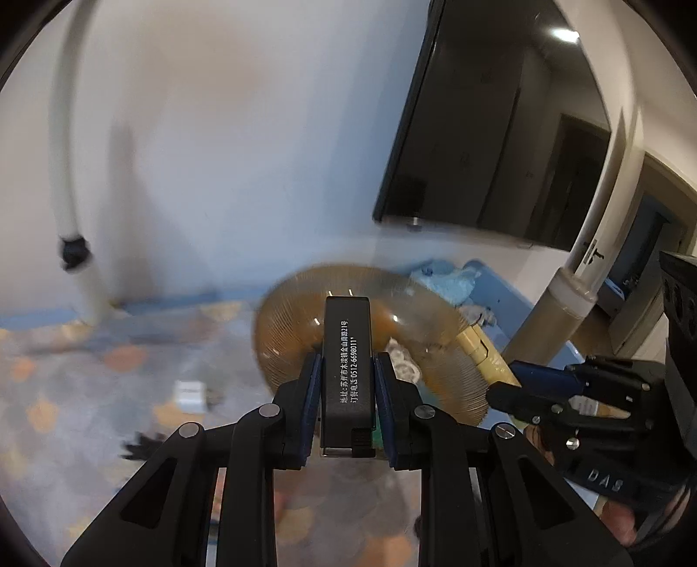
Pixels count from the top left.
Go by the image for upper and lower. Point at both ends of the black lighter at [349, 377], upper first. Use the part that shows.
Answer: [349, 295] and [348, 458]
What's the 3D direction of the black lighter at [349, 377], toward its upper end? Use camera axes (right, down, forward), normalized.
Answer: [0.00, -0.77, 0.64]
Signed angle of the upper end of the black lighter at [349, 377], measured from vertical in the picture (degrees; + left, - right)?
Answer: 0
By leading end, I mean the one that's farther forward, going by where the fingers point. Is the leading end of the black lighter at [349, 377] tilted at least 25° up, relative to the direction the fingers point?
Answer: Yes
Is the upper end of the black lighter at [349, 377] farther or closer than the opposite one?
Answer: Farther
